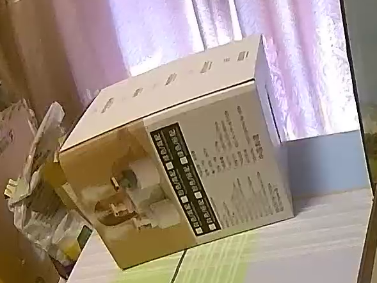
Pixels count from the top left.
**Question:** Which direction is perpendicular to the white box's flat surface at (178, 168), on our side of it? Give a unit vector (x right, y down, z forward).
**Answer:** x=-0.13, y=0.46, z=-0.88

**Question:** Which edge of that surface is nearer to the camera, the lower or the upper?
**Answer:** upper

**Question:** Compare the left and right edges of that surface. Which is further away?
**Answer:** left

